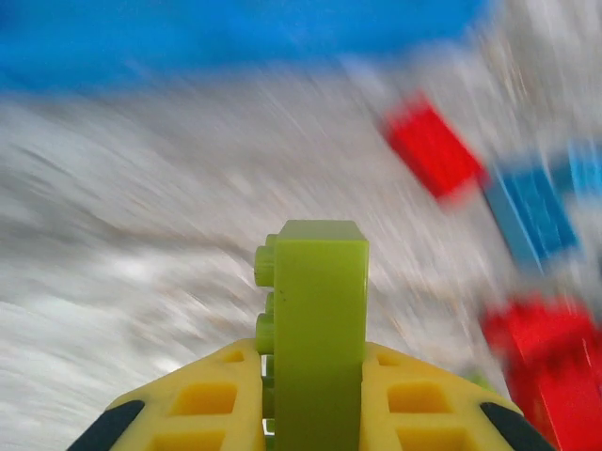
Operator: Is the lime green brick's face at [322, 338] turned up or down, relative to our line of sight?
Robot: Down.
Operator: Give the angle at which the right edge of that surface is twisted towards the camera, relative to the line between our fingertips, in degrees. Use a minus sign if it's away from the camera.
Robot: 0
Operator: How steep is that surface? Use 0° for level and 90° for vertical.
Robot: 17°.
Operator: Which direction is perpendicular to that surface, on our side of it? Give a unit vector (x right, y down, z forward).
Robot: x=-0.03, y=0.09, z=-1.00
